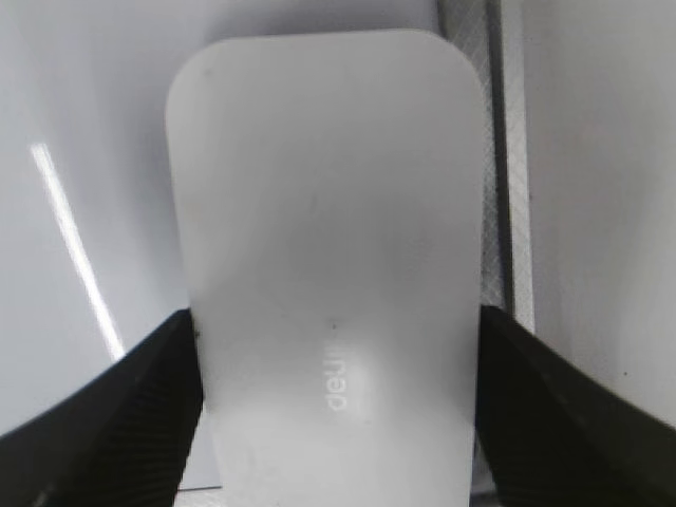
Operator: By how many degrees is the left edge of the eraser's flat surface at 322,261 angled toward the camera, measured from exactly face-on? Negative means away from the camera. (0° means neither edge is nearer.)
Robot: -3
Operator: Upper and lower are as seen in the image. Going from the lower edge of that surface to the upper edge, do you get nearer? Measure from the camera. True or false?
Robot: true
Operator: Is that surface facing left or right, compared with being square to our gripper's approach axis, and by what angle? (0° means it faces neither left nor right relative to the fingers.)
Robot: 3 deg left
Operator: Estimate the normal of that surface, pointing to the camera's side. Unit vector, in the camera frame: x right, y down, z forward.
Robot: [-0.03, 0.35, -0.94]
